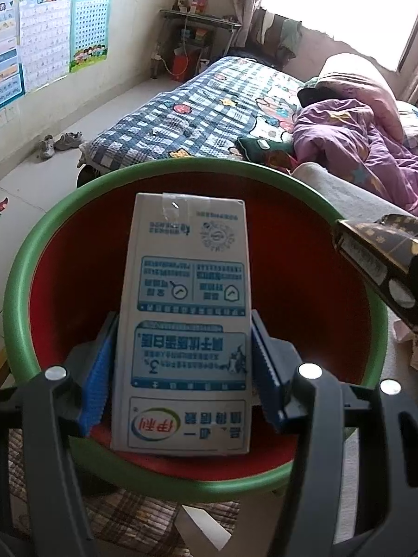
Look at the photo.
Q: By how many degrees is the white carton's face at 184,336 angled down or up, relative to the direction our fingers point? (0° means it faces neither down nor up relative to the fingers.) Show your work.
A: Normal (right, down, forward): (0.17, -0.33, -0.93)
Fingers: (-0.09, -0.37, 0.92)
Result: 41 degrees up.
